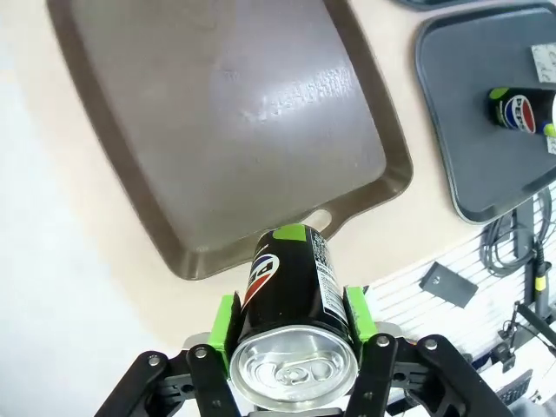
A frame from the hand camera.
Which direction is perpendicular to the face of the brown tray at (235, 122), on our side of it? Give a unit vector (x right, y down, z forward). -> [0.06, 0.32, -0.95]
